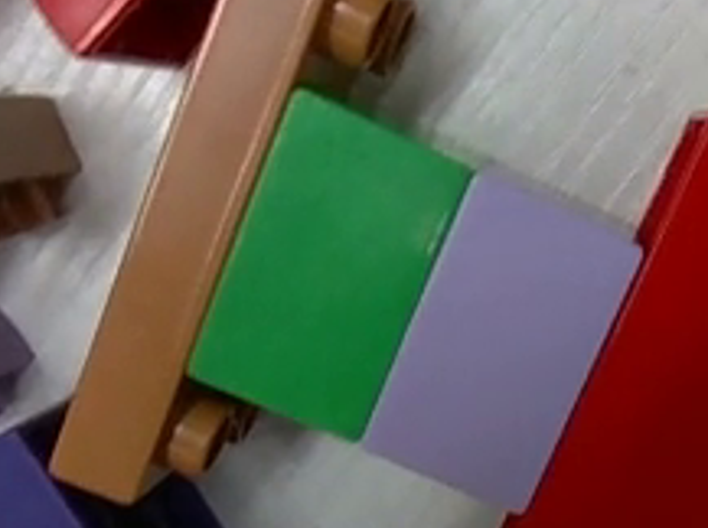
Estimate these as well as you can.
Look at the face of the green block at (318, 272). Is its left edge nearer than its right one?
no
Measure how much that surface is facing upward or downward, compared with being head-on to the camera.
6 degrees down
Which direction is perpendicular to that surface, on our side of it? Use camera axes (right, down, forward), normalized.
[-0.13, 0.09, -0.99]
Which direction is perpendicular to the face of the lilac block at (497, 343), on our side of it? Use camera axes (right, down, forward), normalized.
[-0.17, 0.06, -0.98]
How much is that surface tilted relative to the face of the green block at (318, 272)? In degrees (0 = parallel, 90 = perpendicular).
3 degrees
